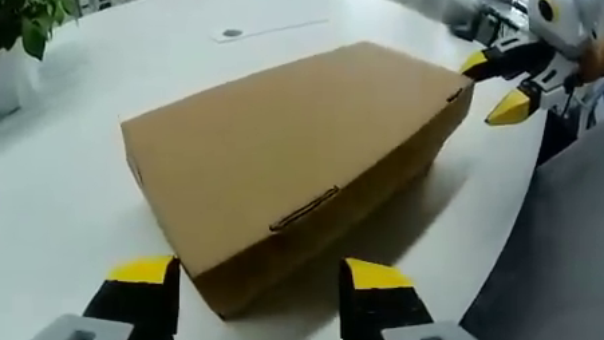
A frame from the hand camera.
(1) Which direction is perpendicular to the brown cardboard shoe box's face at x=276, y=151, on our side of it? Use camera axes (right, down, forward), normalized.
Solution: (0.04, -0.72, -0.70)
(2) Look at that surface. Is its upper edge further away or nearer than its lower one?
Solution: further away
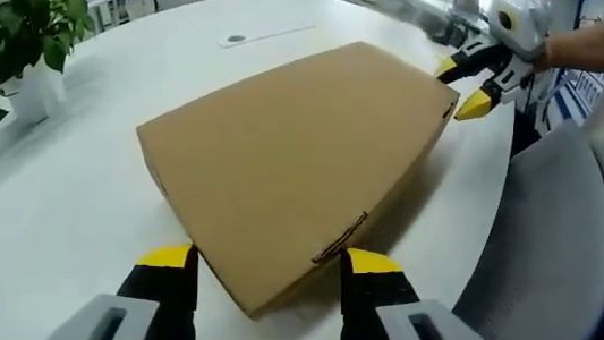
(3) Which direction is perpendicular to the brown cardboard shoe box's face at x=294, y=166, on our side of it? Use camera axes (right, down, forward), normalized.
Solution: (0.11, -0.61, -0.78)
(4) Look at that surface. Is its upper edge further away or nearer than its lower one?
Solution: further away
